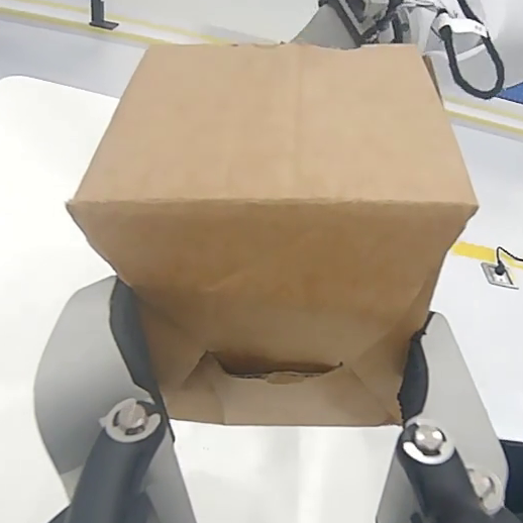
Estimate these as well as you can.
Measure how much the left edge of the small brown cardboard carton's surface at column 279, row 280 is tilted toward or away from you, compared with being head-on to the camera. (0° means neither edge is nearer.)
away from me by 4 degrees
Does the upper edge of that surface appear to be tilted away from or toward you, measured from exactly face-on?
toward me
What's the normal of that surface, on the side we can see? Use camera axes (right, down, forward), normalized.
[-0.07, 0.69, -0.72]
